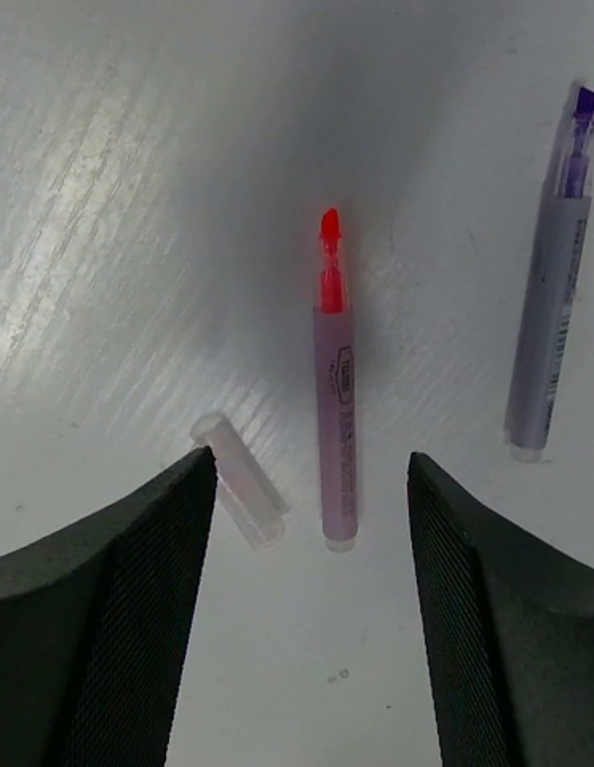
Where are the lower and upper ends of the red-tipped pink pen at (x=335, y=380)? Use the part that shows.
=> (x=338, y=550) and (x=331, y=208)
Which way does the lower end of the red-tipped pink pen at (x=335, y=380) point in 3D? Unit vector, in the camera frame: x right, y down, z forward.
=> x=0.05, y=0.89, z=0.44
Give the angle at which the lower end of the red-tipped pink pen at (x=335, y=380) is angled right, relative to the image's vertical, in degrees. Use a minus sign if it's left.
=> 1
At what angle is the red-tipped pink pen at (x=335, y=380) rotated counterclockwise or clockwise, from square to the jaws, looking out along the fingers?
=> 2° counterclockwise.
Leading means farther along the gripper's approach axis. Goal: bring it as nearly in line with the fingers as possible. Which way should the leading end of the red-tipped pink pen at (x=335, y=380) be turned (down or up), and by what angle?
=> Turn it 66° down.
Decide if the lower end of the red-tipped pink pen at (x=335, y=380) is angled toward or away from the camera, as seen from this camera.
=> Away from the camera.
